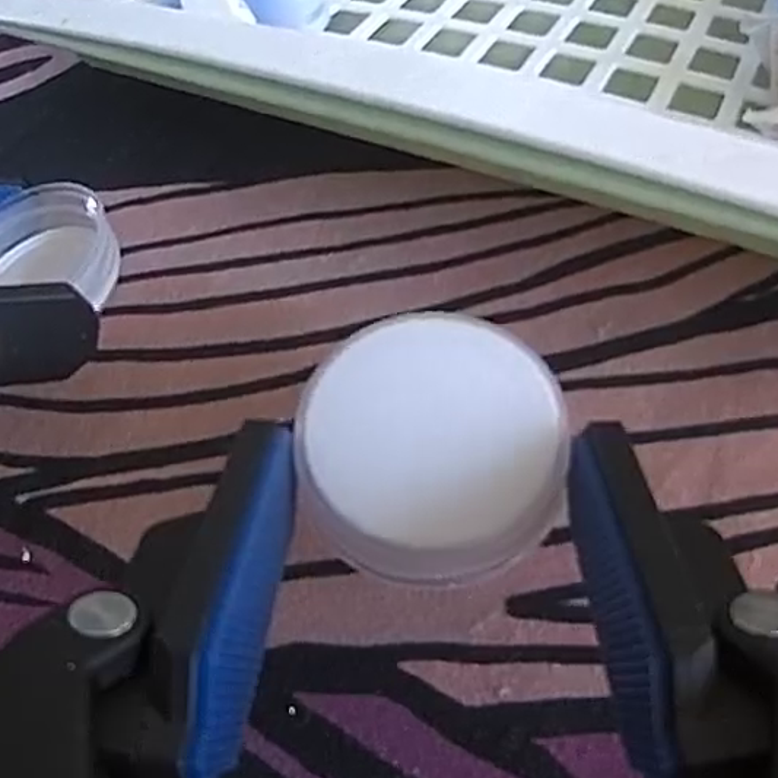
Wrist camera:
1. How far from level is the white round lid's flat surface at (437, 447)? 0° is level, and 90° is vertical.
8 degrees
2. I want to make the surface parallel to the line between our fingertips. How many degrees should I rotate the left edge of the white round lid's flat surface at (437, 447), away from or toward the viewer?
Turn it toward the viewer by 2 degrees
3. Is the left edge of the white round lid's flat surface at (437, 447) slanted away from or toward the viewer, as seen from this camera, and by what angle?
Away from the viewer by 2 degrees
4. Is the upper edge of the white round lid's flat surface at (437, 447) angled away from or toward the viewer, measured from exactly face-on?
Away from the viewer
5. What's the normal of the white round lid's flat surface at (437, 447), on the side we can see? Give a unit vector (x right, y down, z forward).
[-0.07, -0.47, -0.88]
